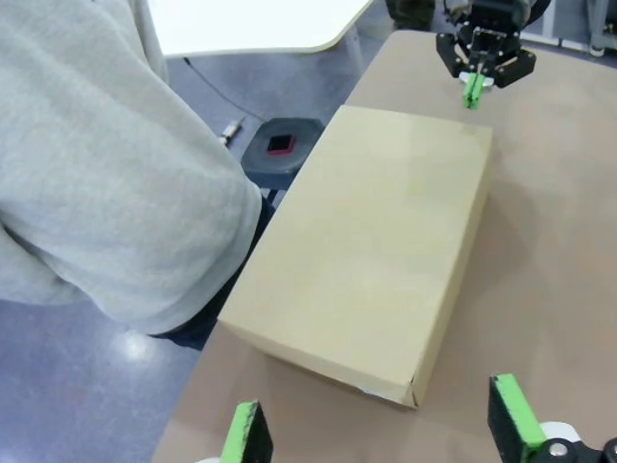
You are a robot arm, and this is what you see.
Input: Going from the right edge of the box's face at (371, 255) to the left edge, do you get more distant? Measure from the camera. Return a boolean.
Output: true
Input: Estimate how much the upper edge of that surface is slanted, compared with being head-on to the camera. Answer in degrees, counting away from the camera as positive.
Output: 31
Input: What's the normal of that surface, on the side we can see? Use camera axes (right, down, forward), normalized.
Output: x=-0.26, y=-0.55, z=-0.79
